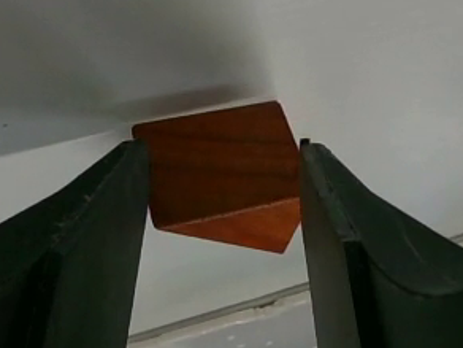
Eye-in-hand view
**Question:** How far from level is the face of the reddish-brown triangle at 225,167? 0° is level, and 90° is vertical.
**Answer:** 88°.

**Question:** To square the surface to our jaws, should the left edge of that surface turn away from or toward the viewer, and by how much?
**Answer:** Turn it 6° away from the viewer.

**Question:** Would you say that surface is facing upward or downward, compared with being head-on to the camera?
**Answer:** Up.

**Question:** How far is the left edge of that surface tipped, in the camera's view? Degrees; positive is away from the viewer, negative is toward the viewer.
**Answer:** -5

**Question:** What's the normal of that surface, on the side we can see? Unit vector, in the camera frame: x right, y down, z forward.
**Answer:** [0.08, -0.43, -0.90]

